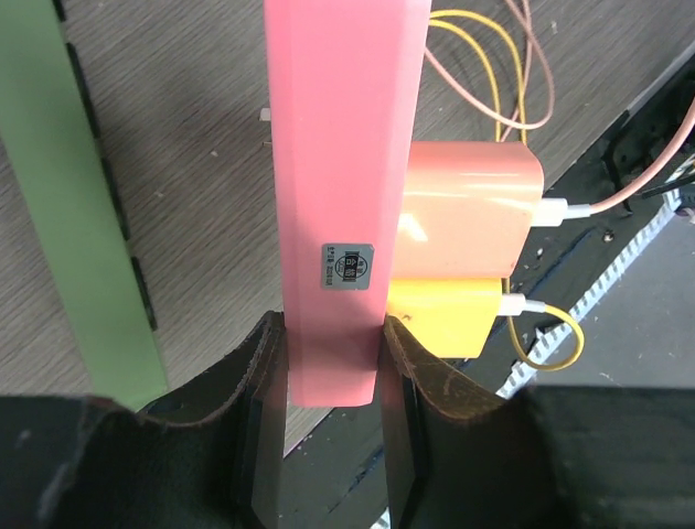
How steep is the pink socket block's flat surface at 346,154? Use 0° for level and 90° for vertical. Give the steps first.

Normal (right, down, forward): x=0.06, y=0.64, z=-0.77
Up: x=0.43, y=0.22, z=-0.88
Result: 33 deg

